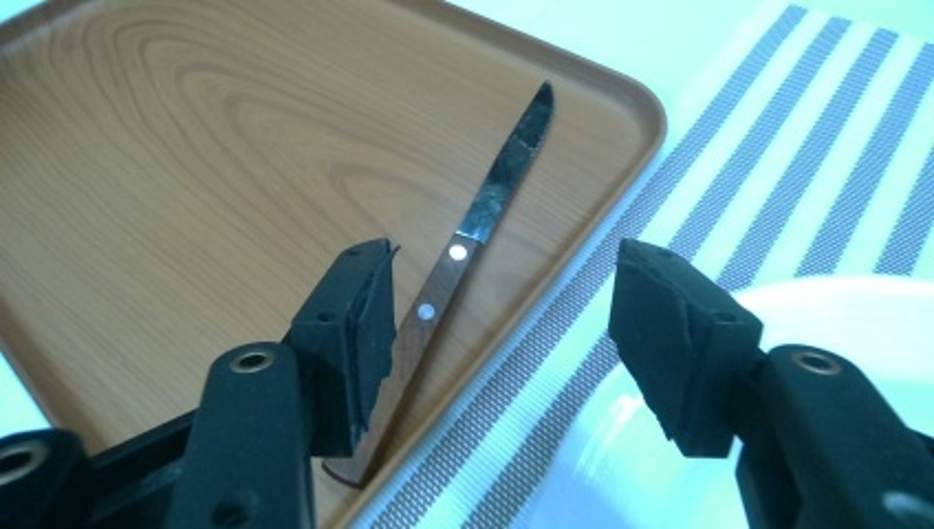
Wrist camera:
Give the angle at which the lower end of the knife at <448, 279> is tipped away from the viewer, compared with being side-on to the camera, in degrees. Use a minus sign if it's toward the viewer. -28
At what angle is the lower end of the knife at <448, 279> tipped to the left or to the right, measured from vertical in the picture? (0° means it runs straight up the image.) 28 degrees to the left.
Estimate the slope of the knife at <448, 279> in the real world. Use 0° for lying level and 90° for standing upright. 1 degree.
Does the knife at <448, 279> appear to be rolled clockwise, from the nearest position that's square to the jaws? Yes.
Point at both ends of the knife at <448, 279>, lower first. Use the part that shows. <342, 482> and <551, 84>
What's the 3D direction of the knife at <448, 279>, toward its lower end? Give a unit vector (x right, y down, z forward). [-0.41, 0.80, -0.43]
